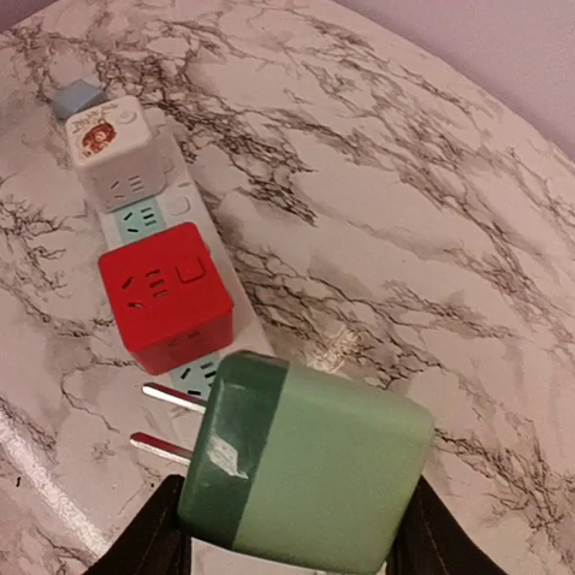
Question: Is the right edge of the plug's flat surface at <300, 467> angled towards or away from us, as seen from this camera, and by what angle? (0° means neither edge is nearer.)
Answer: away from us by 3 degrees

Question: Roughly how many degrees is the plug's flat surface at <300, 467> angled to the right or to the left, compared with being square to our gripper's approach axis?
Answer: to the left by 1 degree

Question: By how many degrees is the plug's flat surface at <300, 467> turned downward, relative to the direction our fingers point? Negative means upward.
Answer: -34

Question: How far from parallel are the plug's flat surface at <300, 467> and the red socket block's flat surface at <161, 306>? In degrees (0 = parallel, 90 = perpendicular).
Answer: 17 degrees

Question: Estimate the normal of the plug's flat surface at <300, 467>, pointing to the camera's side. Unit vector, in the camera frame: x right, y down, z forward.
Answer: x=0.02, y=-0.14, z=-0.99

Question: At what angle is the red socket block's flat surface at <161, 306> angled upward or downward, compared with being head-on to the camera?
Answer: upward by 21 degrees

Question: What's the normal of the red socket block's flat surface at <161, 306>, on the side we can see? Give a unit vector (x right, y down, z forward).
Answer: x=0.11, y=-0.40, z=-0.91

